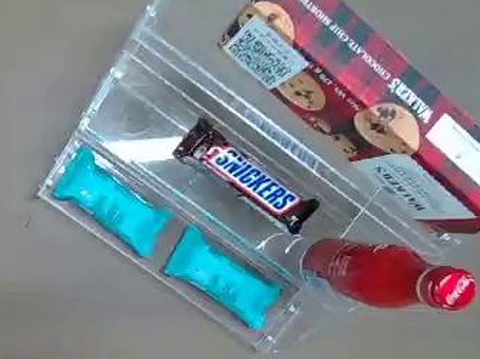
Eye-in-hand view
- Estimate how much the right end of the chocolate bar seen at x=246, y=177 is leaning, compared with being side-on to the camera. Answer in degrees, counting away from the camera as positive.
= 12
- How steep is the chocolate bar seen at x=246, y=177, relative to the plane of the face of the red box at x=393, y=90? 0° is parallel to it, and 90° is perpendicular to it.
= 0°.
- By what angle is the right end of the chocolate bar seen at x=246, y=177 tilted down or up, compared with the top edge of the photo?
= 38° down.
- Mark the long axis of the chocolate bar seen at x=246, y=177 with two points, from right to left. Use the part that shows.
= x=306, y=224 and x=188, y=132
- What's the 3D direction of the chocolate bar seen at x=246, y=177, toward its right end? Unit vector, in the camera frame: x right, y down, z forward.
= x=0.76, y=0.62, z=0.20
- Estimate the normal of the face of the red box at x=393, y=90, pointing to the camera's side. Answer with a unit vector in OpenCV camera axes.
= x=0.30, y=-0.06, z=-0.95
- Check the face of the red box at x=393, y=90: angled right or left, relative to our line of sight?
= Right.
